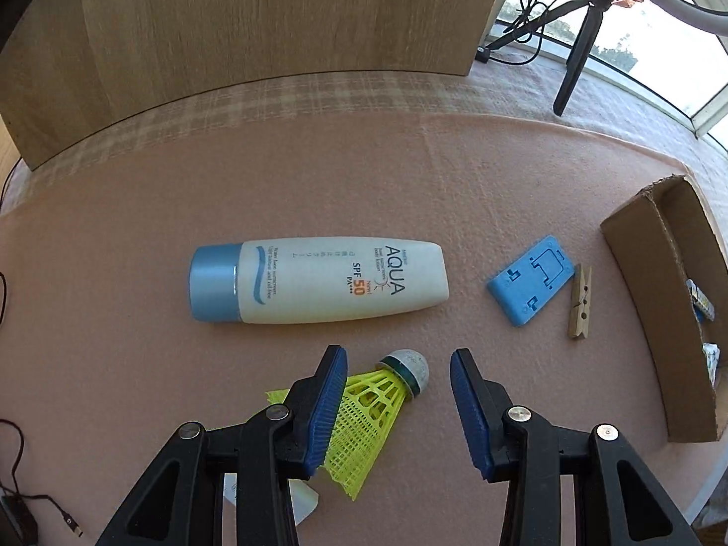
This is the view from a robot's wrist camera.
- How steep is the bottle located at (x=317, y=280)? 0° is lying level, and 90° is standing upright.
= 4 degrees
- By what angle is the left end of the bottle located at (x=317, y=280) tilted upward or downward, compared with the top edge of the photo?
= 2 degrees downward
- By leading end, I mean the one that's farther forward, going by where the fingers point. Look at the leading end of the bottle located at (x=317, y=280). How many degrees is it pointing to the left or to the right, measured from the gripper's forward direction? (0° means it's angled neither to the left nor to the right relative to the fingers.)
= 74 degrees to the right
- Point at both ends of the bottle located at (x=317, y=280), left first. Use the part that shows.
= (x=188, y=286) and (x=447, y=275)
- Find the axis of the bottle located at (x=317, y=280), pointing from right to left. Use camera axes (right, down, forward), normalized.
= [-0.98, 0.04, -0.18]
